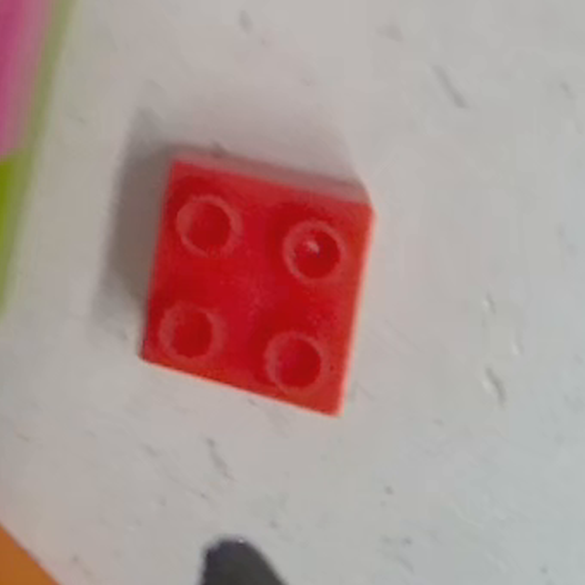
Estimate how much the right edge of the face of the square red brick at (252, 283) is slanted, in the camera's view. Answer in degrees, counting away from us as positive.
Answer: -3
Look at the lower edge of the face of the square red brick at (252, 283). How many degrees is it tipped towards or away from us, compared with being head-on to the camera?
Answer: 12° away from us
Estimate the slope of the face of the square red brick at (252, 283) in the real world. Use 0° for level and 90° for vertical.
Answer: 4°
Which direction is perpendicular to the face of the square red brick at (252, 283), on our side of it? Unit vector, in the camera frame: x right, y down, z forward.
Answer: x=-0.02, y=0.21, z=-0.98
